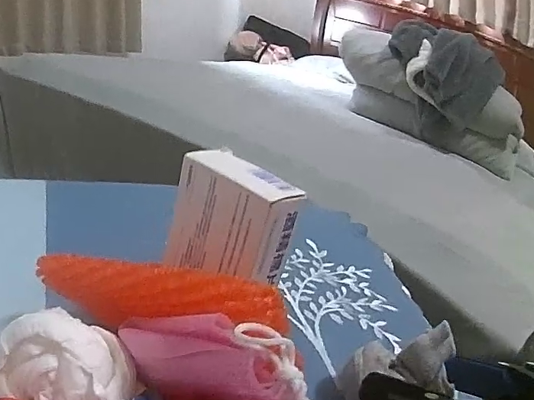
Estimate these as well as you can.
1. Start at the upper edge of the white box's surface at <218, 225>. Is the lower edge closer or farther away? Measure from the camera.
farther away
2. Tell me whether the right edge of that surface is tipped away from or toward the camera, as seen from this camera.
toward
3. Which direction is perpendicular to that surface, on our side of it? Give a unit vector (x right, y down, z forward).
[-0.45, 0.11, -0.89]
